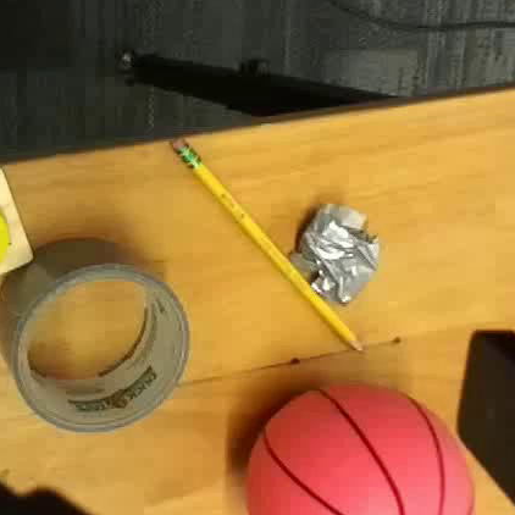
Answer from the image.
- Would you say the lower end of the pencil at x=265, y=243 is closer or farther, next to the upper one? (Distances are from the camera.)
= Farther
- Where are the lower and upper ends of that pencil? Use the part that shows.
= x=360, y=352 and x=173, y=139
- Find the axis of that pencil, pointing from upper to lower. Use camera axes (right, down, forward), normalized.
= (0.58, 0.66, 0.48)
